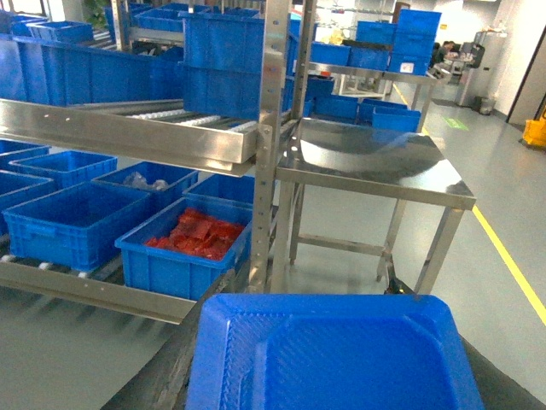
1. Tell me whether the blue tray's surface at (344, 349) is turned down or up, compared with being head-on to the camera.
up
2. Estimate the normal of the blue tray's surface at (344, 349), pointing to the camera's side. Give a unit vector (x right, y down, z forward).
x=-0.09, y=-0.54, z=-0.84
